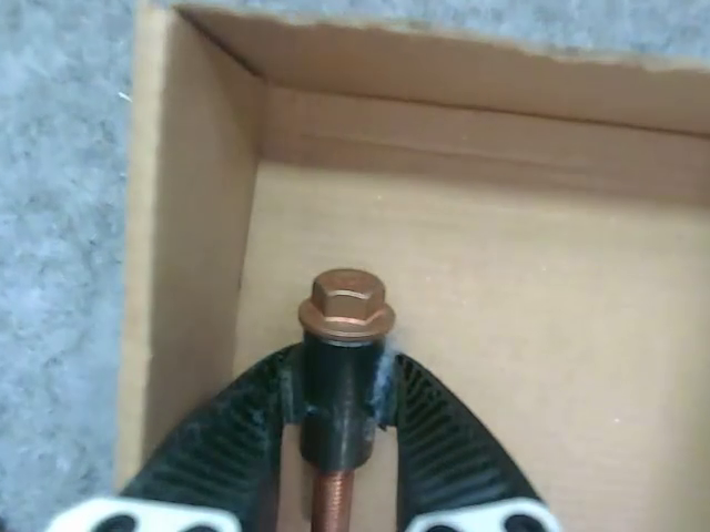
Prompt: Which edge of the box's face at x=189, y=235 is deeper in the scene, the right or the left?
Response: right

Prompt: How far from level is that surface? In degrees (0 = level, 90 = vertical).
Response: 87°

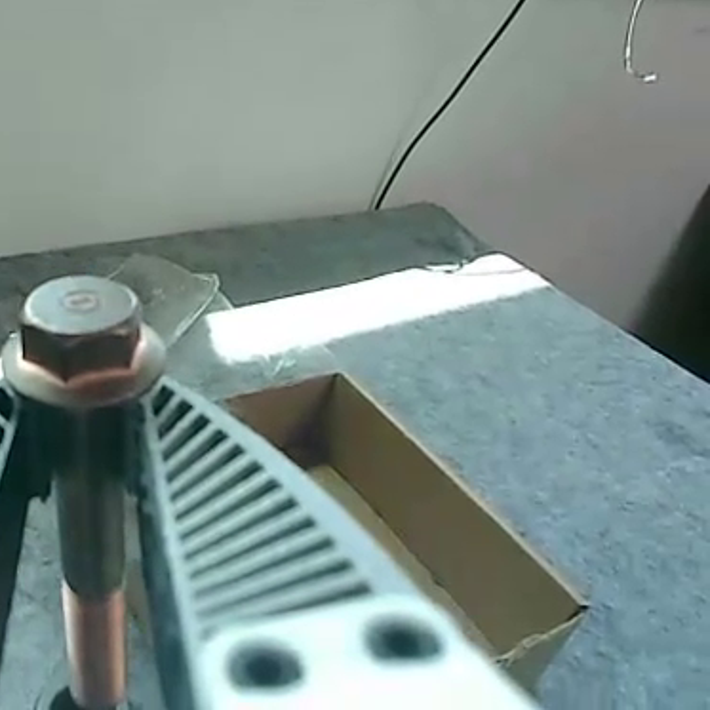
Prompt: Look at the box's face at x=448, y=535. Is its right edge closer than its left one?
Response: yes

